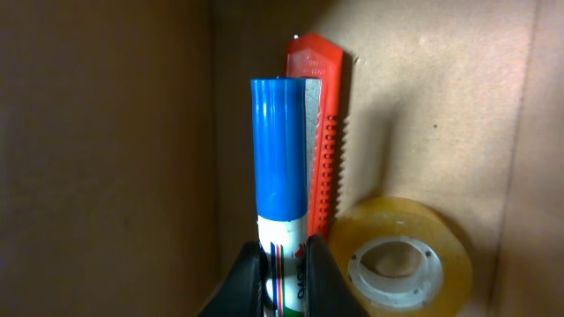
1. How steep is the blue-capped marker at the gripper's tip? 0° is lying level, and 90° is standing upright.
3 degrees
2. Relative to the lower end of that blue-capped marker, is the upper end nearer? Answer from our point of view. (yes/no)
yes
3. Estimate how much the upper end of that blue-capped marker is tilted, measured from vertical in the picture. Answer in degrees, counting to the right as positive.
-3
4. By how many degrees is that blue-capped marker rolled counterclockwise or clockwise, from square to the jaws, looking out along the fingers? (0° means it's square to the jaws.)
3 degrees CCW
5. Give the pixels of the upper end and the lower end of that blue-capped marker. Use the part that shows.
(277, 78) and (288, 315)
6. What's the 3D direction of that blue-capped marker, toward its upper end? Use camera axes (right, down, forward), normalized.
(-0.04, -0.97, -0.24)
